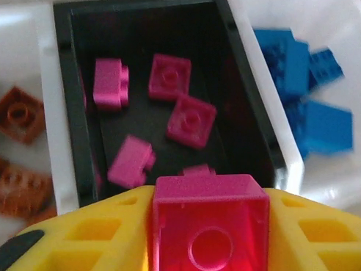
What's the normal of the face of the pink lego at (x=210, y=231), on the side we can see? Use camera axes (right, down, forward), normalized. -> x=0.03, y=0.18, z=-0.98
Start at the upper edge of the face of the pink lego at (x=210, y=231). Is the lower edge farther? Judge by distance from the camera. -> Yes.
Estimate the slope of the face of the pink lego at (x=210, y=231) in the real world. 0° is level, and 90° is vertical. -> 24°.
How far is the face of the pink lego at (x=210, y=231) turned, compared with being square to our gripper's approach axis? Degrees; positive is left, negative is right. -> -8
